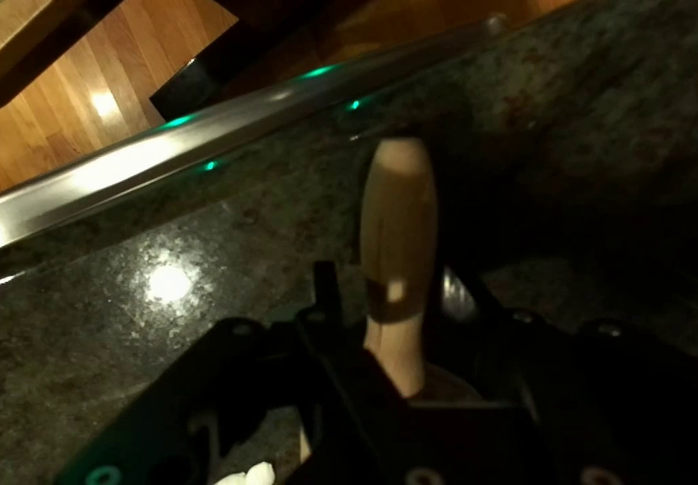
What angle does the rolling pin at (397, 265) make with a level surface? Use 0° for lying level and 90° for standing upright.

5 degrees

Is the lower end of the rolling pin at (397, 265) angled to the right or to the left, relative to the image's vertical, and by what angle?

2 degrees to the left

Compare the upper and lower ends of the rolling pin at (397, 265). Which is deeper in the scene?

The lower end

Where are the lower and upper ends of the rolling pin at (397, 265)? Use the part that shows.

(392, 395) and (403, 138)

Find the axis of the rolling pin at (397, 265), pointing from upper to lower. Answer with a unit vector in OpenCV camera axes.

x=-0.02, y=0.99, z=0.17

